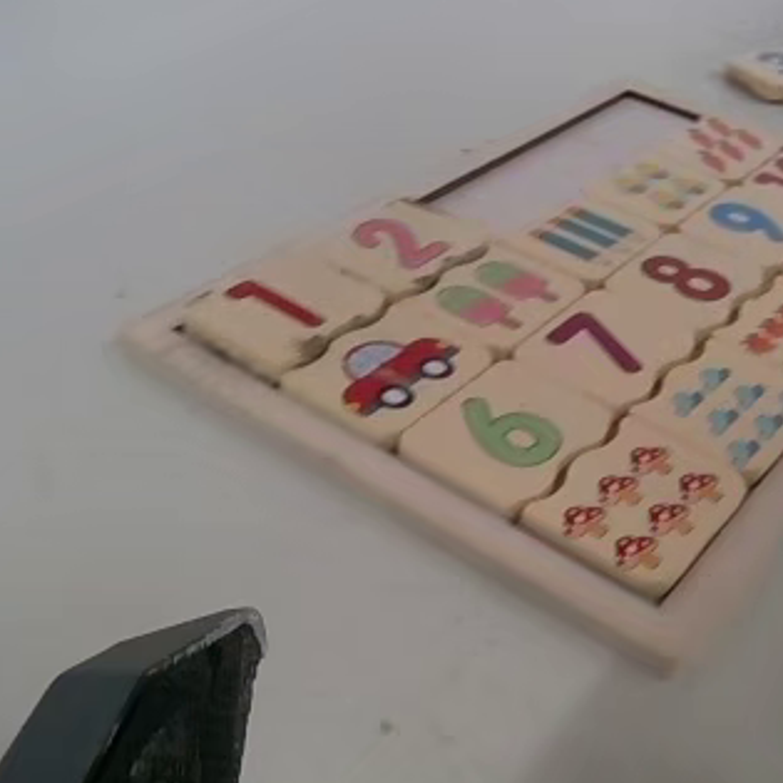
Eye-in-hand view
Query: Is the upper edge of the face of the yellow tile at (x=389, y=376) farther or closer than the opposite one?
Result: farther
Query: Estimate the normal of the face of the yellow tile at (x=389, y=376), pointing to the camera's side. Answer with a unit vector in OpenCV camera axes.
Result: x=0.02, y=-0.79, z=-0.61
